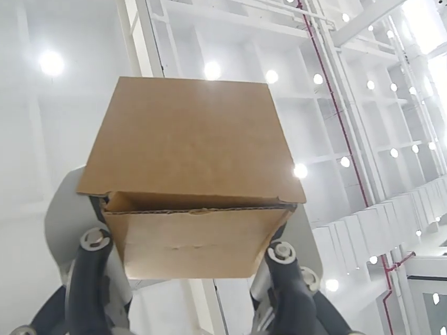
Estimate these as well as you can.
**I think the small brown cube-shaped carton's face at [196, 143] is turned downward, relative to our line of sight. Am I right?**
No

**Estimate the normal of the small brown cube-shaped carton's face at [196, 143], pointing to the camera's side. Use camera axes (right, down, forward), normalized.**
(0.14, -0.64, -0.76)

